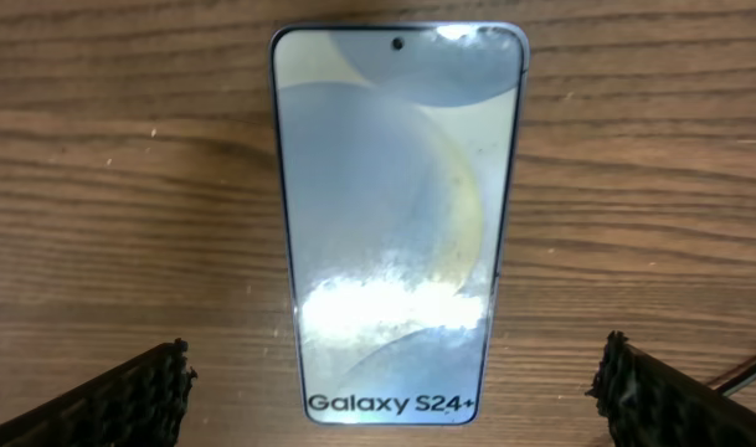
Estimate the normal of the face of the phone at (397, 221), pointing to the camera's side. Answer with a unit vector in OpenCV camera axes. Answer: [-0.01, 0.40, -0.92]
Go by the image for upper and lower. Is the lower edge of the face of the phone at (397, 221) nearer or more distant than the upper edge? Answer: More distant
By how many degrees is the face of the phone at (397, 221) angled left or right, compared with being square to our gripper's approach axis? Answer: 0 degrees
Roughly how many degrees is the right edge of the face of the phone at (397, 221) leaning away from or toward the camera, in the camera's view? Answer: Away by 2 degrees
